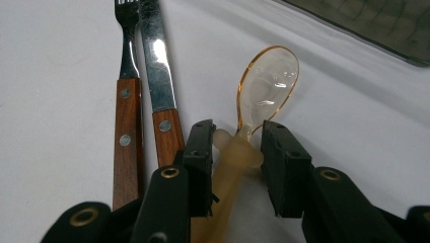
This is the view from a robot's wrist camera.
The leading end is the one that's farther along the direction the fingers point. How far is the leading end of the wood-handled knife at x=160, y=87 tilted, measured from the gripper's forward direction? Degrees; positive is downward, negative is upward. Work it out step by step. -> Ends: upper x=147, y=0; lower x=172, y=164
Axis, lower to upper (right, down, forward): x=-0.22, y=-0.89, z=0.39
Fingers: x=-0.01, y=-0.31, z=0.95
Result: -48
